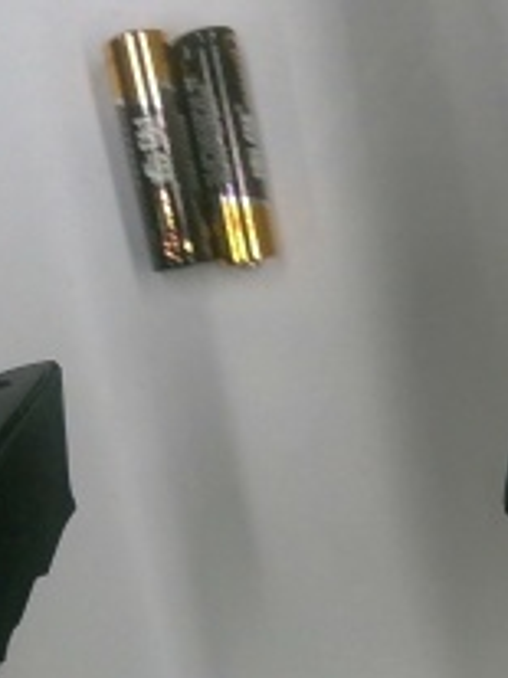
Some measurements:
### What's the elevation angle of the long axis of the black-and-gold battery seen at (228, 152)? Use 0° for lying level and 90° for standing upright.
0°

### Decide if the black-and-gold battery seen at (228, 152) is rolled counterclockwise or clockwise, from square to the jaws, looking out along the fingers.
CCW

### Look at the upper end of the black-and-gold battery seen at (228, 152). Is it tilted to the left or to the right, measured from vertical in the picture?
left

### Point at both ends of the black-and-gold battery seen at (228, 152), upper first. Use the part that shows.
(204, 28) and (249, 265)

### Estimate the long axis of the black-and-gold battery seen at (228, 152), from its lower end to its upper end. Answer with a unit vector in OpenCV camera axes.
(-0.19, -0.97, -0.13)

